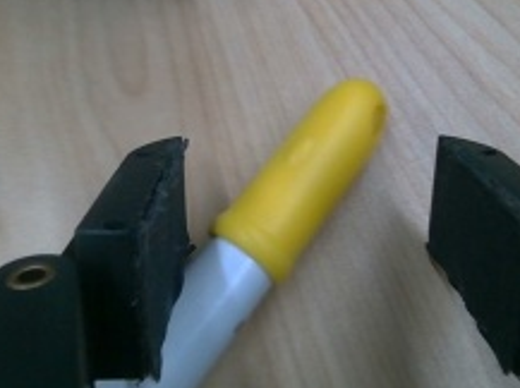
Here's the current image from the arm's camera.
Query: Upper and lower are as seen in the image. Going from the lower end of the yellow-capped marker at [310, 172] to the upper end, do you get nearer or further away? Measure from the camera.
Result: further away
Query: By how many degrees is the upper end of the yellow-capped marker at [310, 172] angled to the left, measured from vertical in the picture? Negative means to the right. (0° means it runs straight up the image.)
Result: -37
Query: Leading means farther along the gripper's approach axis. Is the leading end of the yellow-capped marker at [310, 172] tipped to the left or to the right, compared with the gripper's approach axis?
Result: right
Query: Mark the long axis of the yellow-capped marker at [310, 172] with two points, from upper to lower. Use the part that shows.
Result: [375, 86] and [246, 258]
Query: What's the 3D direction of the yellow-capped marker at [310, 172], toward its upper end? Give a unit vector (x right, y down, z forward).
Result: [0.58, -0.74, 0.33]
